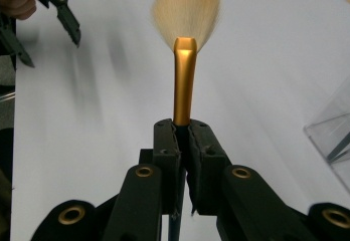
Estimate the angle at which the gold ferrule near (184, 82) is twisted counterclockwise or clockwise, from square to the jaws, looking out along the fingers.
Clockwise by 1 degree

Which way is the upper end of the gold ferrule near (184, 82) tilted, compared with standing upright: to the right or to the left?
To the right

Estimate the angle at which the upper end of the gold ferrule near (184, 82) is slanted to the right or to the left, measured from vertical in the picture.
To the right by 4 degrees

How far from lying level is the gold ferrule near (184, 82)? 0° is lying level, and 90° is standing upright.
55 degrees

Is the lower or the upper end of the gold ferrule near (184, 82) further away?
The lower end

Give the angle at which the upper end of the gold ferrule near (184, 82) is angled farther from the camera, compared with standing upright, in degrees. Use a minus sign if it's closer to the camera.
34

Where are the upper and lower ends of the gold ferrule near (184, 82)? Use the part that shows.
(187, 37) and (181, 125)

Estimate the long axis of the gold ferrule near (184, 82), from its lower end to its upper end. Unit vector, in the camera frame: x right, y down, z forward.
(0.05, -0.90, -0.43)

